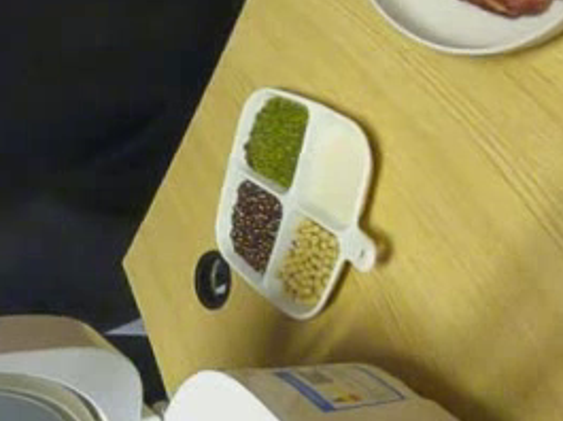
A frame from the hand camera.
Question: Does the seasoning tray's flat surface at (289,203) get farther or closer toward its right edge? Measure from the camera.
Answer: closer

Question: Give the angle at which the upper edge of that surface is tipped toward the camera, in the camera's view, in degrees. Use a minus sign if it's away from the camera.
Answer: 1

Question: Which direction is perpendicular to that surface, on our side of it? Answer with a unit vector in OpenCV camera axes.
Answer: [-0.81, 0.02, -0.58]

